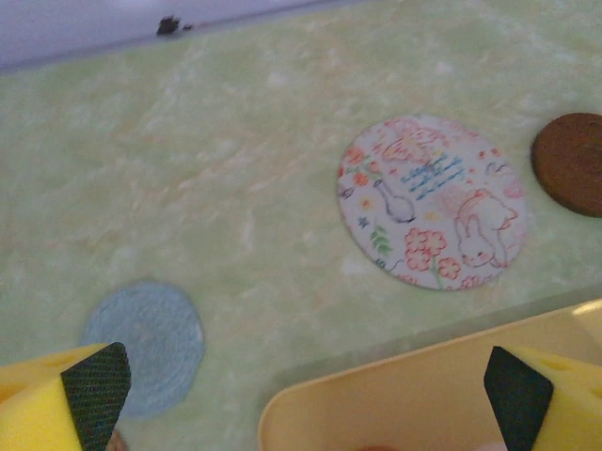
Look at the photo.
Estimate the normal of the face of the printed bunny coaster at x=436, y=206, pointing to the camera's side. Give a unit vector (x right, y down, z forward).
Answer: x=-0.02, y=-0.34, z=-0.94
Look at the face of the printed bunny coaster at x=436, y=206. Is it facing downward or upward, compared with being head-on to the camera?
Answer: upward
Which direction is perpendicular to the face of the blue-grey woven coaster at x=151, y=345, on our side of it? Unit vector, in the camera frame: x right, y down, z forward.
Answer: x=-0.03, y=-0.30, z=-0.95
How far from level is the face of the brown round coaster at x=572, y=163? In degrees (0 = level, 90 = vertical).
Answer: 2 deg
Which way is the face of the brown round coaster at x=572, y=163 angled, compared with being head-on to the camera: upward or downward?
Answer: upward
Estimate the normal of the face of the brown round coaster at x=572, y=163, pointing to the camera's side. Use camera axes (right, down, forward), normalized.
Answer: x=0.02, y=-0.32, z=-0.95
